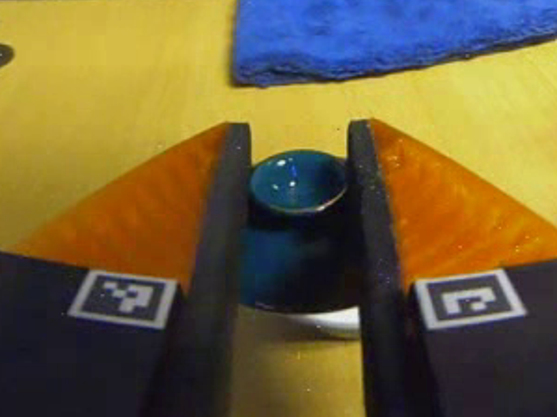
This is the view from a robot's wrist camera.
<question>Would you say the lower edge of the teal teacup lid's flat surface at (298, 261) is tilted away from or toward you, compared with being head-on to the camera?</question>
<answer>toward</answer>
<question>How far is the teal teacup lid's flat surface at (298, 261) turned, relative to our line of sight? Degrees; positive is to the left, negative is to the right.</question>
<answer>1</answer>
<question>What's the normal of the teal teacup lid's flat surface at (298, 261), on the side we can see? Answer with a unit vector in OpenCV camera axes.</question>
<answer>(-0.04, -0.54, -0.84)</answer>
